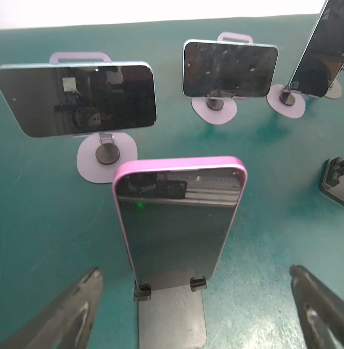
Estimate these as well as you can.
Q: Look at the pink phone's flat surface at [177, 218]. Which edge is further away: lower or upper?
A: The lower edge.
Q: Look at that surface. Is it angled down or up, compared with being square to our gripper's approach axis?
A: Down.
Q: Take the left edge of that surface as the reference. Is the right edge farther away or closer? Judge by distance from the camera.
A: Farther away.
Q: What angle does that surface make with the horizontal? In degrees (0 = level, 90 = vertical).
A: 70 degrees.
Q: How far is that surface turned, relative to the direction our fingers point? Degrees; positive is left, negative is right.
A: -10
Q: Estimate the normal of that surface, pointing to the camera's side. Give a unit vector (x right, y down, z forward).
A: (0.08, 0.69, -0.72)
